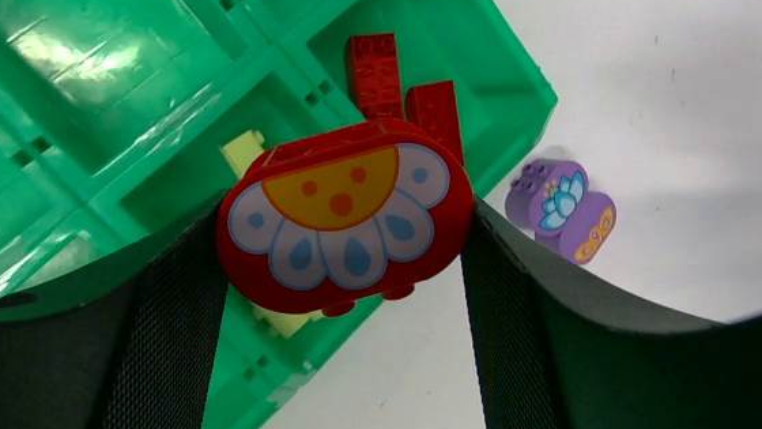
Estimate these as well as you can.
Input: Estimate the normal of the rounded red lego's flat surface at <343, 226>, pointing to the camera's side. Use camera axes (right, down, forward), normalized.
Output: [0.12, 0.23, -0.97]
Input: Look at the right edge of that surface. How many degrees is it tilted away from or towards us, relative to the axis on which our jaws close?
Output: 6° away
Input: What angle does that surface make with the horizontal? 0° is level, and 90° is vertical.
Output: 14°
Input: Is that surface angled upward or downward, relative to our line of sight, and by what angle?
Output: 14° down
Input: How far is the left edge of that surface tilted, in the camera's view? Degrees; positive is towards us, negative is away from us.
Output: 3
